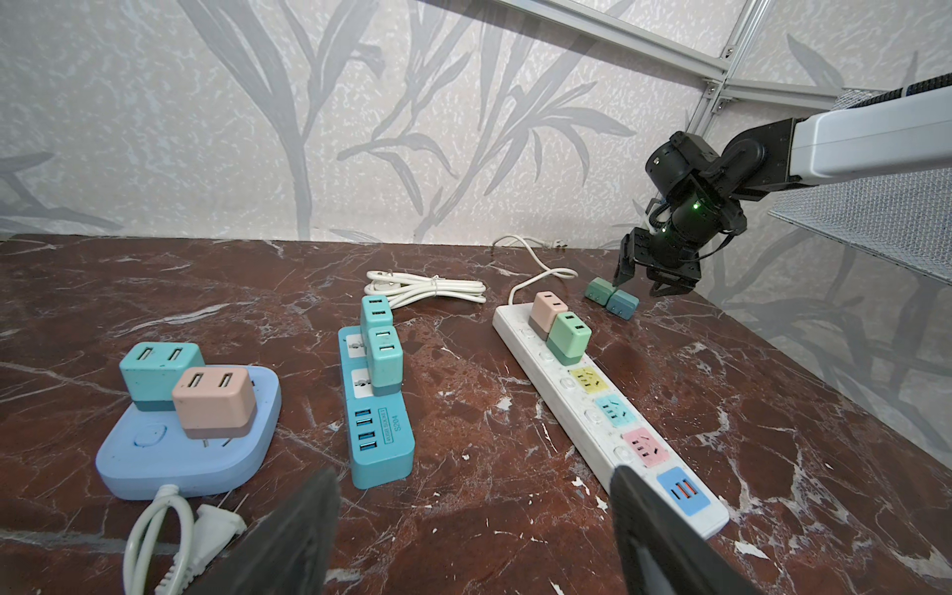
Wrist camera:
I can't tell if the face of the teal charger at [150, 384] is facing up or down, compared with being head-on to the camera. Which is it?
down
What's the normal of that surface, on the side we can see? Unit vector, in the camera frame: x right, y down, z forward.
[0.16, 0.54, -0.83]
